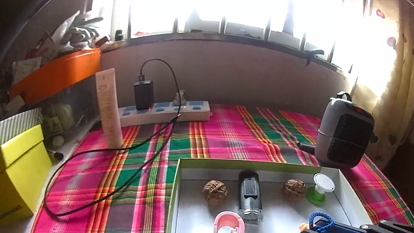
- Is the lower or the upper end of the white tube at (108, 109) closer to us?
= Upper
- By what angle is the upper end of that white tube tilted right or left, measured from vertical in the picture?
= Left by 9°
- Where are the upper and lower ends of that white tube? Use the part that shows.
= (104, 70) and (117, 148)
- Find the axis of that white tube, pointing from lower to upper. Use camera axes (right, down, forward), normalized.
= (0.02, -0.95, -0.30)
